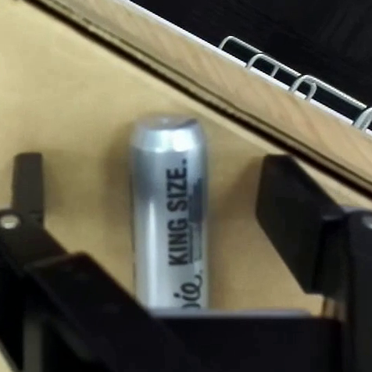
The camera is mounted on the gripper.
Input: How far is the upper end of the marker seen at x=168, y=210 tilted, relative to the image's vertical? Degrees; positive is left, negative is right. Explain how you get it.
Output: Ends: upper x=167, y=115; lower x=170, y=310
Result: 1
